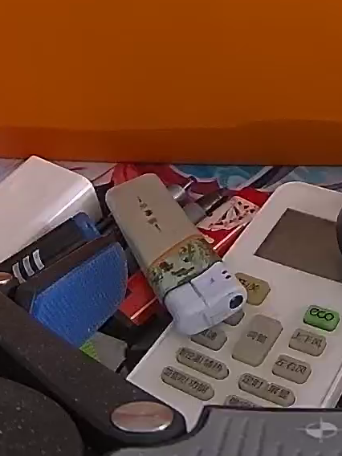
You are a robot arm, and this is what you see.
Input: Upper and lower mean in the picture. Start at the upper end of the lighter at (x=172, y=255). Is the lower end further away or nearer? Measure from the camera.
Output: Nearer
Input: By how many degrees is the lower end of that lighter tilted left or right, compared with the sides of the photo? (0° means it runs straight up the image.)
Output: 33° right
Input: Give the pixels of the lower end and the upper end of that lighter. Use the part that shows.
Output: (x=223, y=330) and (x=125, y=179)
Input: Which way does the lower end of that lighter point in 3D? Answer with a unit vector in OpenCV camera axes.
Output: [0.34, 0.51, -0.79]
